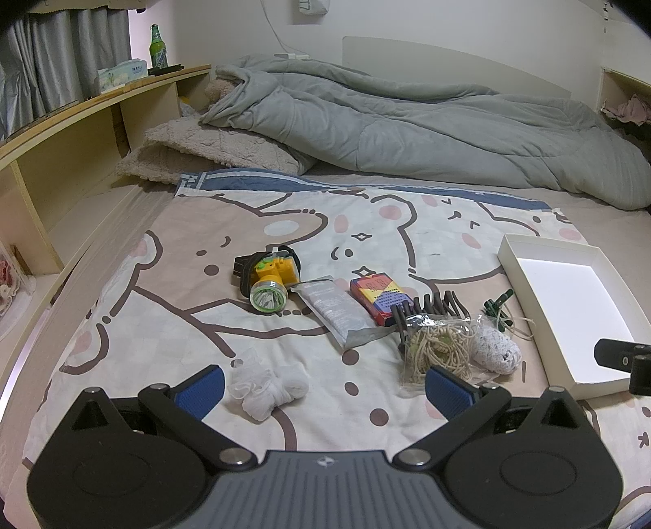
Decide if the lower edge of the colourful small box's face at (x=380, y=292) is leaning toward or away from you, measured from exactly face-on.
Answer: Toward
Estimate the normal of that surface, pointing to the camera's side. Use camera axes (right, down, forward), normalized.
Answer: (0.05, -0.84, -0.54)
